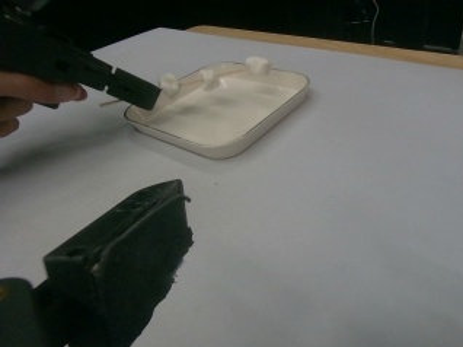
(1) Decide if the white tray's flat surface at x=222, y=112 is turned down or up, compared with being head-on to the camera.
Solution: up
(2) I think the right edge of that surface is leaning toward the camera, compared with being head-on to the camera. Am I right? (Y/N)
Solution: Y
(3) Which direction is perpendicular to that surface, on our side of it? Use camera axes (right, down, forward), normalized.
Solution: [-0.23, -0.75, -0.62]
